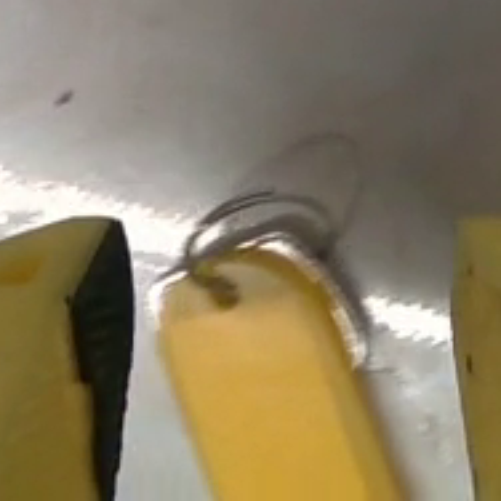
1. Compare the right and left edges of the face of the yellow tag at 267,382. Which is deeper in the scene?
the left edge
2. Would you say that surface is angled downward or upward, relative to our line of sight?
downward
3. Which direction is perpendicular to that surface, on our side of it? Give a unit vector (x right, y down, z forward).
[-0.27, 0.36, -0.89]
